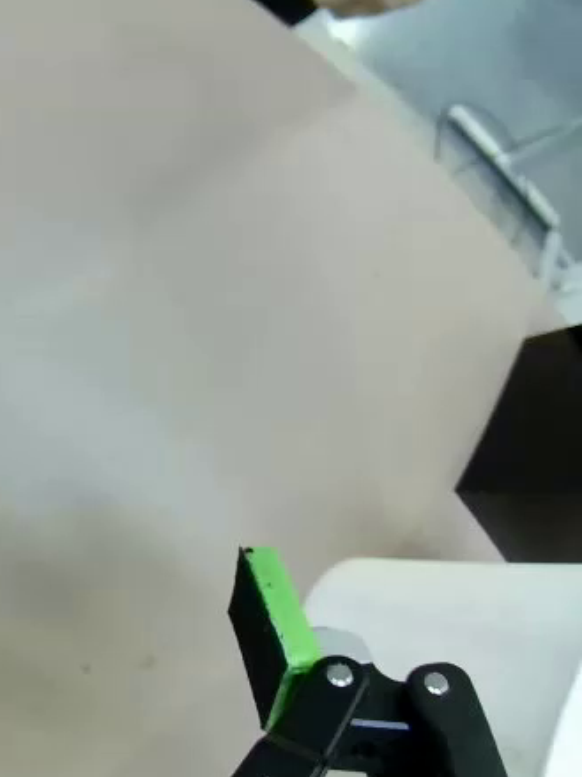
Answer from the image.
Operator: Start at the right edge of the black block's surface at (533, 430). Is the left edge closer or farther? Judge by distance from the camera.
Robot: farther
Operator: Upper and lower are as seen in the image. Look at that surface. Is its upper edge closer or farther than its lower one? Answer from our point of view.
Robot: farther
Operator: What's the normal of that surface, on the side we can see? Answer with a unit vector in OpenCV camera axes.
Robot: [-0.67, -0.67, -0.33]
